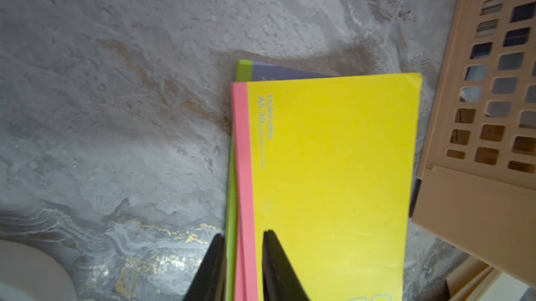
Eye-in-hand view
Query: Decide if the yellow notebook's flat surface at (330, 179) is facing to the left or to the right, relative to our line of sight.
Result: right
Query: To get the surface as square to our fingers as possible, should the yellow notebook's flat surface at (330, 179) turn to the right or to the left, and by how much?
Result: turn it 17° left
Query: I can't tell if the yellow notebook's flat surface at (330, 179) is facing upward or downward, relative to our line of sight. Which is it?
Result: down
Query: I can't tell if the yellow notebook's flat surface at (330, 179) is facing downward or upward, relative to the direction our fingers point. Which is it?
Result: up
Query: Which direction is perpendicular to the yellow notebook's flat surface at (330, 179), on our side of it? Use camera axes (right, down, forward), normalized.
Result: (0.38, 0.24, -0.89)
